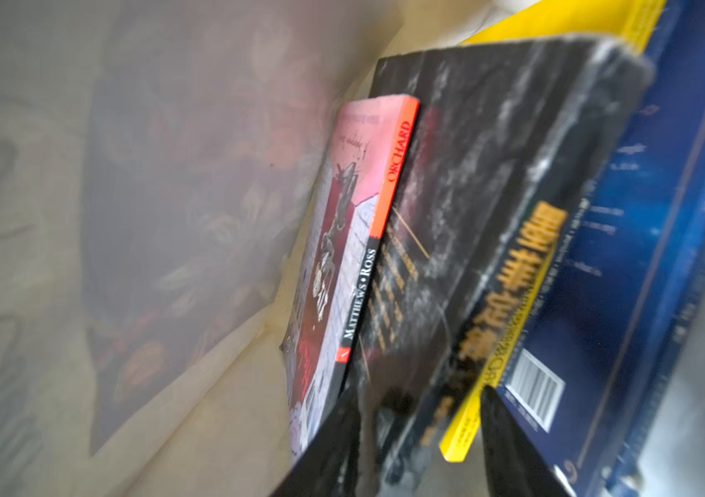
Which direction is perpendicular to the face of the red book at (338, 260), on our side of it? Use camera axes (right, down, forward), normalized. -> [-0.92, -0.14, -0.35]
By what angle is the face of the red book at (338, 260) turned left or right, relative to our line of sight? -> Left by 71 degrees
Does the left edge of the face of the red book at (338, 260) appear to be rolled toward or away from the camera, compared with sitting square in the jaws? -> Away from the camera
